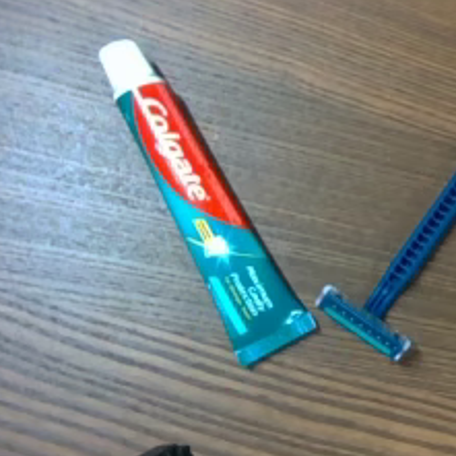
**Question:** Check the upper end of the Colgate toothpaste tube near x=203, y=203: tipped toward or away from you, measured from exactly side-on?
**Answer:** Away.

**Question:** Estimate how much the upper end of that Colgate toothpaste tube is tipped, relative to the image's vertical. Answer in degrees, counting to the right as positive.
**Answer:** -29

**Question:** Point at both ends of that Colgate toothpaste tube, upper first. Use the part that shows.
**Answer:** x=115, y=42 and x=283, y=348

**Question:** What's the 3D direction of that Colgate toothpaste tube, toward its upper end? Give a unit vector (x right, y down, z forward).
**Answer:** [-0.45, -0.88, 0.16]

